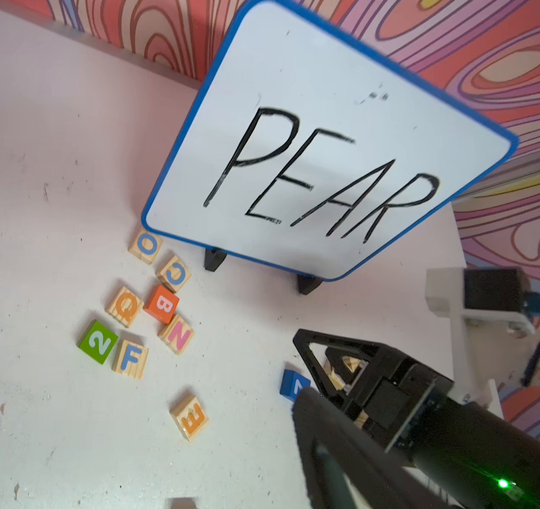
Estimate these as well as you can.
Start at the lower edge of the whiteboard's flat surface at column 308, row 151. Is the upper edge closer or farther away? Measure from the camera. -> Closer
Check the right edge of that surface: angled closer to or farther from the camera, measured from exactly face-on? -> Farther
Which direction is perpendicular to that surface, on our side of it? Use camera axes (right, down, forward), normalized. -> x=0.30, y=0.75, z=-0.59
